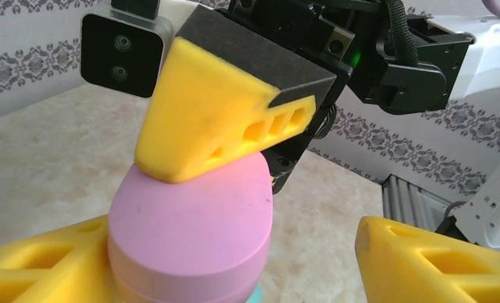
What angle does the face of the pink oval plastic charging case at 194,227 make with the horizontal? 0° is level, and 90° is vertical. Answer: 11 degrees
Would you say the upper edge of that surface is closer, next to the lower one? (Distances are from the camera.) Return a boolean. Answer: False
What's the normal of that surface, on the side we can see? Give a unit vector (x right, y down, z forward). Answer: [0.12, -0.78, -0.61]
